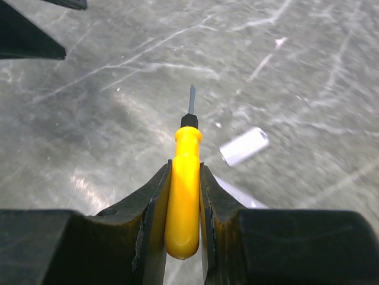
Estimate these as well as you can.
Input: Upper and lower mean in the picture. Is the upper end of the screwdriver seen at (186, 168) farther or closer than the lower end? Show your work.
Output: Ends: upper (194, 85); lower (178, 258)
Axis, lower to upper (right, down, forward): (0.06, -0.69, 0.72)
Result: Farther.
